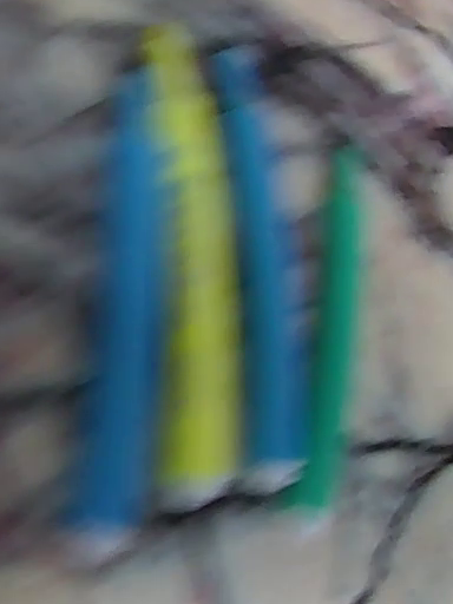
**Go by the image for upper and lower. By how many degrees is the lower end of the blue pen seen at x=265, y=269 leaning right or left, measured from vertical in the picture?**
right by 5°

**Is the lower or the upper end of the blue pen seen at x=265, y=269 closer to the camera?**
lower

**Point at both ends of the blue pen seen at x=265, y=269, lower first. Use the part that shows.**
x=269, y=493 and x=226, y=48

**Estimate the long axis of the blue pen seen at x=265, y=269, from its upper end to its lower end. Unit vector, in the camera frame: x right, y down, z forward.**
(0.05, 0.97, -0.24)

